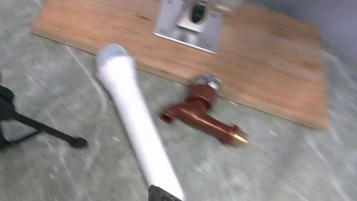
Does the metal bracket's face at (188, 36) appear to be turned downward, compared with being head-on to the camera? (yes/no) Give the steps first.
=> Normal (right, down, forward): x=0.37, y=-0.58, z=-0.73
Result: No.
